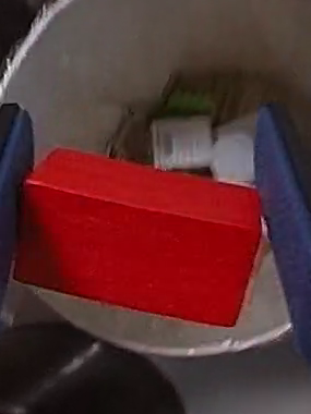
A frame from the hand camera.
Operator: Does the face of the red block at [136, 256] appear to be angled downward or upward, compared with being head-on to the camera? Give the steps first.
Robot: Normal (right, down, forward): (-0.08, 0.46, -0.88)
Result: downward
